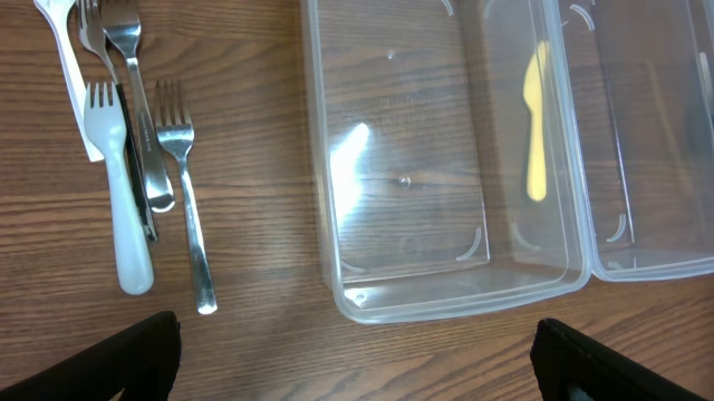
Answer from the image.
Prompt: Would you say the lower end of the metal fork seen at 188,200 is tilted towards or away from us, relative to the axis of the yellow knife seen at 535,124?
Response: towards us

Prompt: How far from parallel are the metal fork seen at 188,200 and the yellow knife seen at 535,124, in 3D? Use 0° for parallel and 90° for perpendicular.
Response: 11°

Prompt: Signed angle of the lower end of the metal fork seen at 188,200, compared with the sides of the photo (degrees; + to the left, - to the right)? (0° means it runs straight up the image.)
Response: -10

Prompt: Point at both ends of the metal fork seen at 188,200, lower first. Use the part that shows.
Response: 208,313 and 168,82

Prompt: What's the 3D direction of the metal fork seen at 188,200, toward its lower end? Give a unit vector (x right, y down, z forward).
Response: x=0.19, y=0.98, z=-0.04

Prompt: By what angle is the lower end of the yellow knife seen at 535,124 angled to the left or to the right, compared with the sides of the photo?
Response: to the right by 2°

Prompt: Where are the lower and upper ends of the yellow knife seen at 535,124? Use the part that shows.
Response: 538,201 and 532,43

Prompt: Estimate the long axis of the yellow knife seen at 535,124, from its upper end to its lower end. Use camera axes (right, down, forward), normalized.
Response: x=0.09, y=0.99, z=0.12

